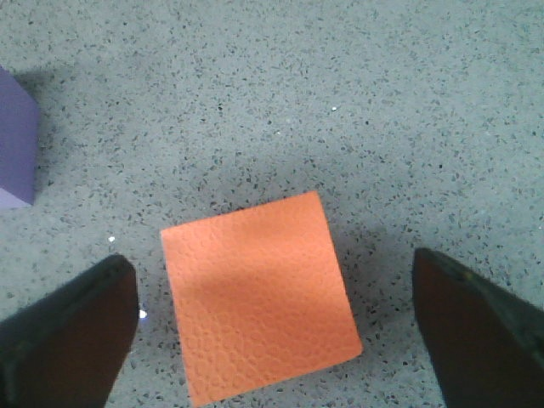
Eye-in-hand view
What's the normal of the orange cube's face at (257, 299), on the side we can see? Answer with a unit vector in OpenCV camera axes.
x=0.02, y=-0.30, z=-0.95
